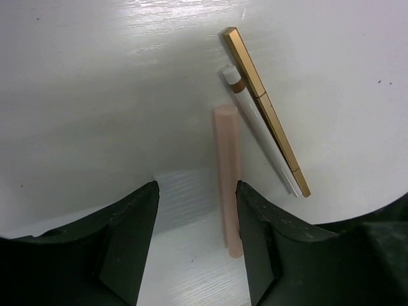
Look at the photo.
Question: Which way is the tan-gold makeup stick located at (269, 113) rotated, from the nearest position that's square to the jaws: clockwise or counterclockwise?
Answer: counterclockwise

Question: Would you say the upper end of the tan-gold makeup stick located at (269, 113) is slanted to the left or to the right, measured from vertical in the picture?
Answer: to the left

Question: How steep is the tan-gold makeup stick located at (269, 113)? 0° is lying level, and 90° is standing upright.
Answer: 0 deg

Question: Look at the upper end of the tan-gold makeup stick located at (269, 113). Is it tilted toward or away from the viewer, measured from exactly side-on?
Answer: toward the viewer

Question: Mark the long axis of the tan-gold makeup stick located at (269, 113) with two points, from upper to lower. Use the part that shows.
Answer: (228, 28) and (308, 196)

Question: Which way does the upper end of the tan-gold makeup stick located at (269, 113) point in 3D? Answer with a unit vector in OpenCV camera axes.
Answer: x=-0.50, y=-0.62, z=-0.60

